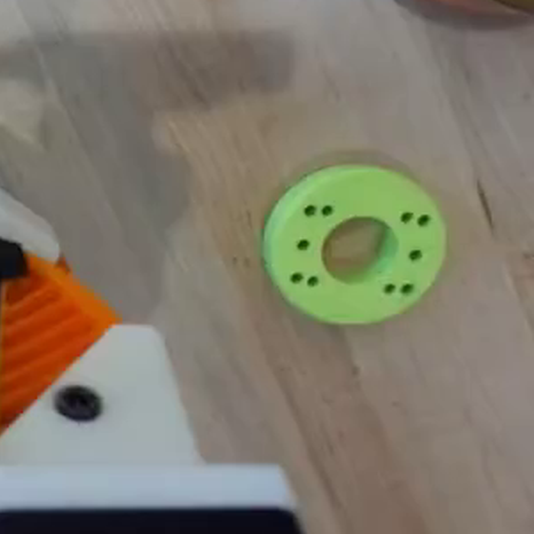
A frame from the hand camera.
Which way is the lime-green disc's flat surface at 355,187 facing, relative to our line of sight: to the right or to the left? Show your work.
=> Normal (right, down, forward): [0.28, 0.30, -0.91]
Result: Right.
